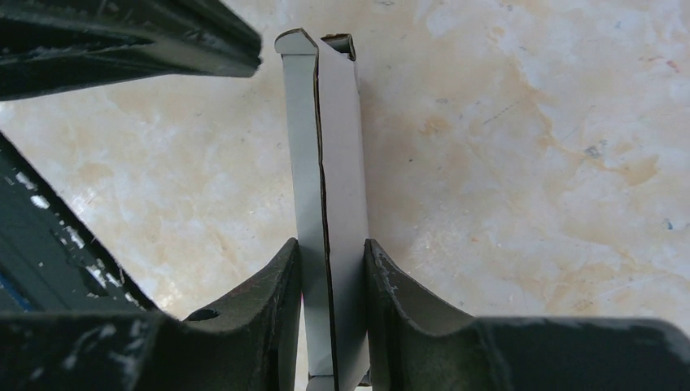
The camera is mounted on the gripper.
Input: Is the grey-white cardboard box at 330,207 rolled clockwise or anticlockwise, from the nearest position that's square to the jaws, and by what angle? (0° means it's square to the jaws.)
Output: 6 degrees anticlockwise
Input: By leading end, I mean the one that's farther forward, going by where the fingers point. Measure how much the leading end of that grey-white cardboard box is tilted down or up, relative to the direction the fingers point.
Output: 48 degrees up
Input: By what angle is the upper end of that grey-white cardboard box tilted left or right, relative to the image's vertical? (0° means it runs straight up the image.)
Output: 5 degrees left
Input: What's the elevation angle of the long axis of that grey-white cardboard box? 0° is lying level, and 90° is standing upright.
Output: 0 degrees
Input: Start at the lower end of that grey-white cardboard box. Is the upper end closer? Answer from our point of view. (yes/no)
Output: yes
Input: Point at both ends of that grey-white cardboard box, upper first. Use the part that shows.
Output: 315,28 and 345,390
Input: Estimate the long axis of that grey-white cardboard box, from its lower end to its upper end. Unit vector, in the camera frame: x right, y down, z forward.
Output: x=-0.08, y=-0.99, z=-0.13
